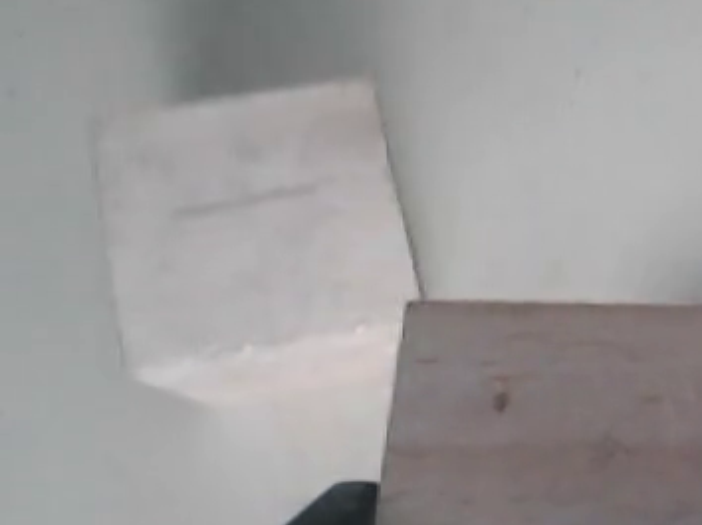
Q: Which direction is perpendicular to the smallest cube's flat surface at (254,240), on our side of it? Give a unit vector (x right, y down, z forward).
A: (-0.14, -0.30, -0.94)
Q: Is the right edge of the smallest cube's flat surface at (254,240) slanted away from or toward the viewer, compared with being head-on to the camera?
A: toward
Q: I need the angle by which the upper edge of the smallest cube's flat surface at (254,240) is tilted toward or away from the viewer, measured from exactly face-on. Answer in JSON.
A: {"direction": "away", "degrees": 19}
